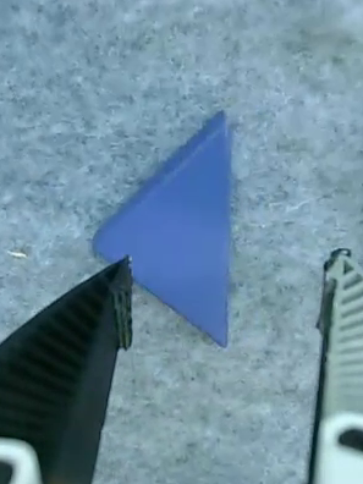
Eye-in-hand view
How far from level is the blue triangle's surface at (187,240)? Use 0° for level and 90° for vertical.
0 deg
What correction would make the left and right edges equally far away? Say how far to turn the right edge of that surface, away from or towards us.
Turn it towards us by 2 deg
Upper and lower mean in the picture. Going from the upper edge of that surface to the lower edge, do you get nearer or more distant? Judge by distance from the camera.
More distant
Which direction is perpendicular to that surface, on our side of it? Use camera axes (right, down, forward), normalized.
x=0.03, y=0.52, z=-0.86
